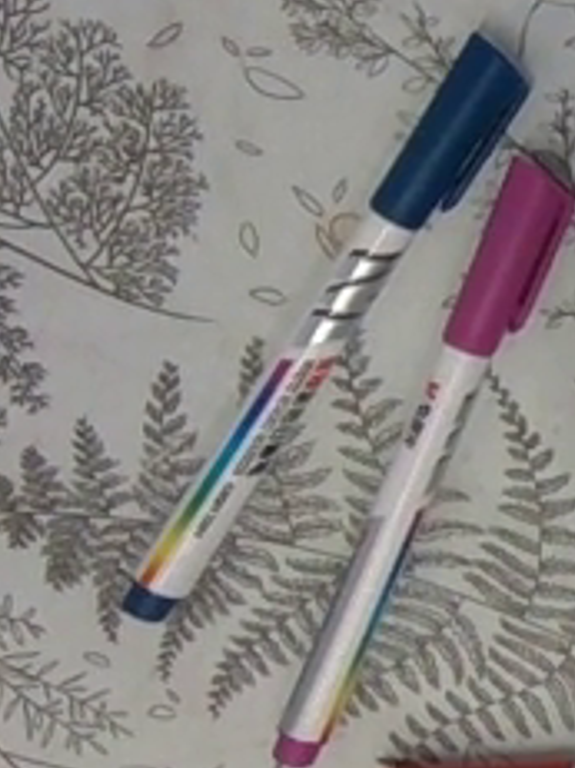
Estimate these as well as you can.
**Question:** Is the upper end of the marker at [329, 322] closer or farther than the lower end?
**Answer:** Closer

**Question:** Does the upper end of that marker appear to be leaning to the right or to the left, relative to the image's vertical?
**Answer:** Right

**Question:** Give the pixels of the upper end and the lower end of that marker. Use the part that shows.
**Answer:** [506, 51] and [137, 618]

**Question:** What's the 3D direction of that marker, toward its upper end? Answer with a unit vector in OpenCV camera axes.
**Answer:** x=0.47, y=-0.83, z=-0.31

